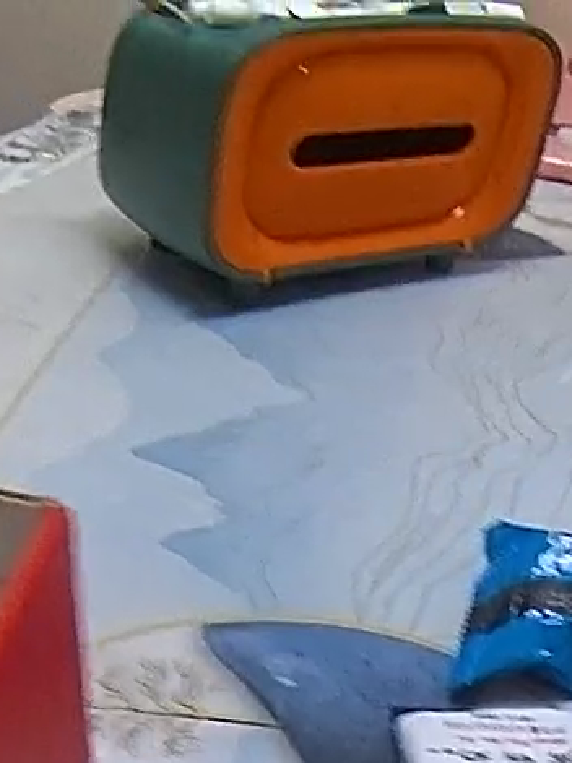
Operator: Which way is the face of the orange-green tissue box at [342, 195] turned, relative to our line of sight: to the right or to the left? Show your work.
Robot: Normal (right, down, forward): x=0.50, y=0.42, z=-0.75
Result: Right
